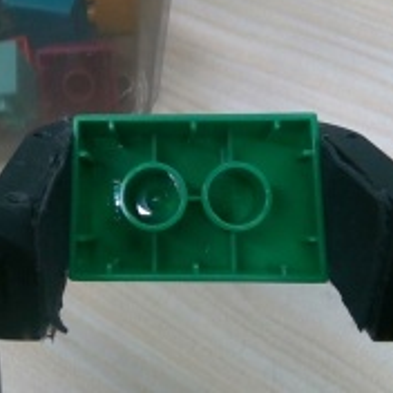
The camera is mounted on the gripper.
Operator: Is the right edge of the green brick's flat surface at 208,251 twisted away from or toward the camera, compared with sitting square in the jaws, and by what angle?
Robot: 5° toward the camera.
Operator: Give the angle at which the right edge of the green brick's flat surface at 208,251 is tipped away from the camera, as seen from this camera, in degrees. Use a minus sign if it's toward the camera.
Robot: 2
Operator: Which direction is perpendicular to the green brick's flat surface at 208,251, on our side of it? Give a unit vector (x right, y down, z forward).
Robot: (0.02, -0.07, -1.00)
